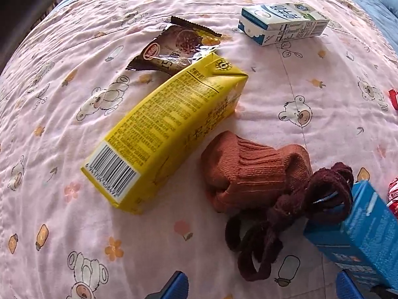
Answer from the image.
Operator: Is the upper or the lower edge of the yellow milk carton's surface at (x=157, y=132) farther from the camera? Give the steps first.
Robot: Normal (right, down, forward): x=0.05, y=-0.38, z=-0.93
Result: Upper
